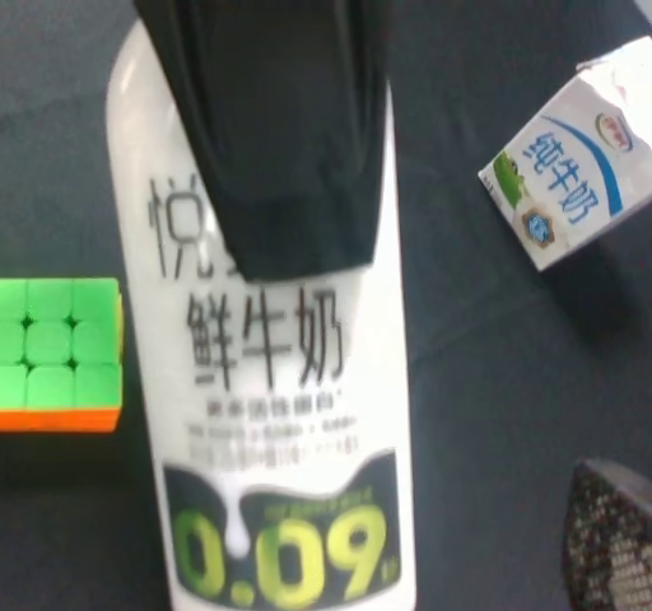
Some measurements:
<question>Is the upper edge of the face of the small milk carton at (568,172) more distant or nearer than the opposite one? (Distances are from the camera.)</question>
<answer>Nearer.</answer>
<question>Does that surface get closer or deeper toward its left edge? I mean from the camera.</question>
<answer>Deeper.</answer>
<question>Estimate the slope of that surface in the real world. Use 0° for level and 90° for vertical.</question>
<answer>86°.</answer>
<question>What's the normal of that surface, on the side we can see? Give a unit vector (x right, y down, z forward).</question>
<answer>[-0.80, 0.43, -0.42]</answer>
